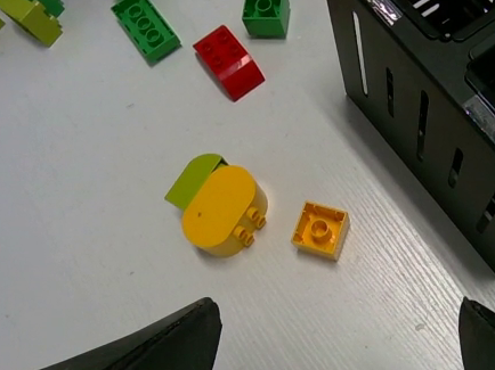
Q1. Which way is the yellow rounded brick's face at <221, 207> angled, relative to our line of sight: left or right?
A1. left

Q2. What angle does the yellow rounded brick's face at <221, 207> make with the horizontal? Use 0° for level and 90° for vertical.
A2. 1 degree

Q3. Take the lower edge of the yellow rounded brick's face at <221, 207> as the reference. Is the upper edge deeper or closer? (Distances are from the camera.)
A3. deeper

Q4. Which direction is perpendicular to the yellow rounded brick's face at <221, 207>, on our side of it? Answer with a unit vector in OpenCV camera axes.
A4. (-0.31, -0.36, -0.88)

